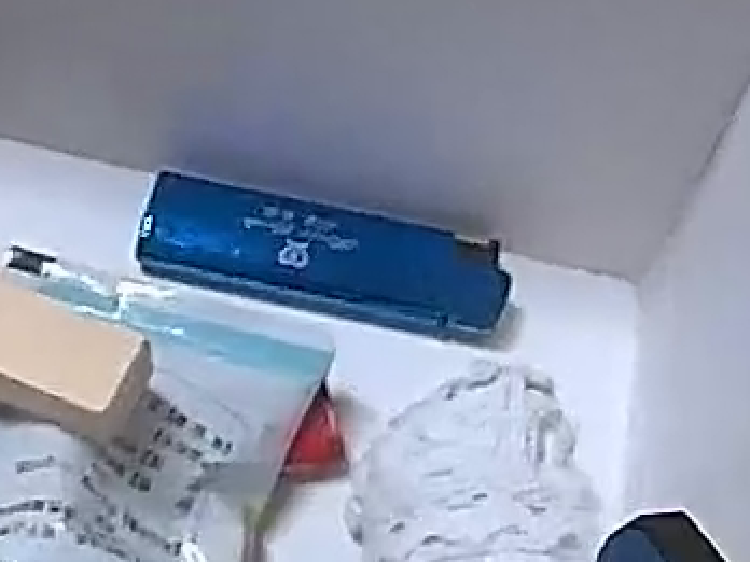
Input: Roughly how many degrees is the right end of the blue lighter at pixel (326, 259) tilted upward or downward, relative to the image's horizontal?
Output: Down by 13 degrees.
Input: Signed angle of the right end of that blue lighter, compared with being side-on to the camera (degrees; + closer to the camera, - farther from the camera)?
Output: 2
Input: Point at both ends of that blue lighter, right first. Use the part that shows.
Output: (509, 300) and (142, 218)
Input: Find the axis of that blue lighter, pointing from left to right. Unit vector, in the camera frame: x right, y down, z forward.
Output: (0.98, 0.22, 0.01)
